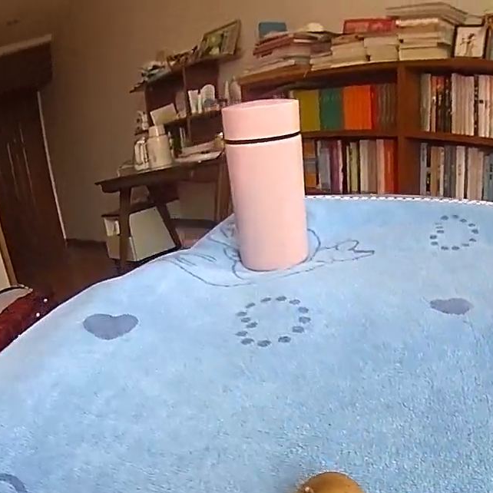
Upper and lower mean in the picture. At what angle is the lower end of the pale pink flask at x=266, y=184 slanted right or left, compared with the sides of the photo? 5° right
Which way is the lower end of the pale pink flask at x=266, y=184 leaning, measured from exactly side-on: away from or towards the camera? away from the camera
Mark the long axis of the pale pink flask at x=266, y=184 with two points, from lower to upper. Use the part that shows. x=275, y=270 and x=259, y=100
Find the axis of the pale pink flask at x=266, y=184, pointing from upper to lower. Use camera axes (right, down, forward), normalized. [0.14, 0.91, 0.39]
